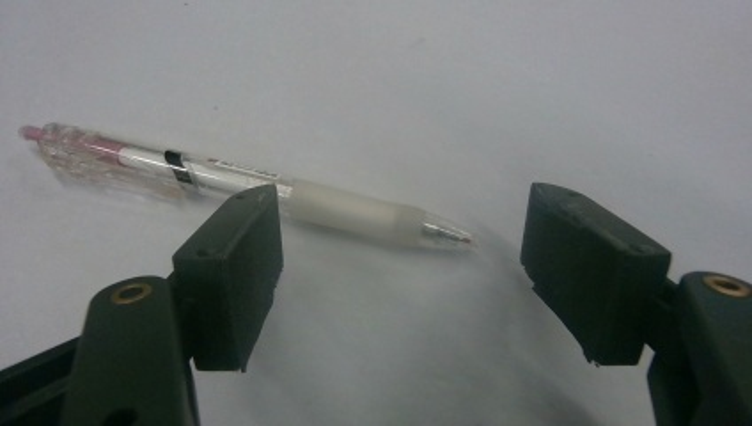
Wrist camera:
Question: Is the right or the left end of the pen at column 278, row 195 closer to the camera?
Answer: the right end

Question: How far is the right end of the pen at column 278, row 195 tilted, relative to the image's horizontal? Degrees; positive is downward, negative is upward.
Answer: 13

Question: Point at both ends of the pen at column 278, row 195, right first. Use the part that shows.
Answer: column 475, row 239 and column 18, row 137

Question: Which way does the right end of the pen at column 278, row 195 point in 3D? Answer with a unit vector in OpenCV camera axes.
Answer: (0.97, 0.22, -0.13)

